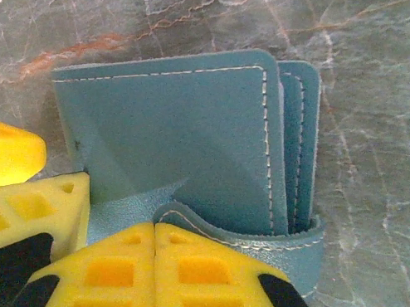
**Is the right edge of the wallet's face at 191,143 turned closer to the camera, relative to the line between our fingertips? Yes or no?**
yes

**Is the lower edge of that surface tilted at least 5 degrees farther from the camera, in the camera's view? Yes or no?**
yes

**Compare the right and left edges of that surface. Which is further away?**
the left edge

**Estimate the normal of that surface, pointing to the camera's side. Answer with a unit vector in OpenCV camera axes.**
x=-0.35, y=0.37, z=-0.86

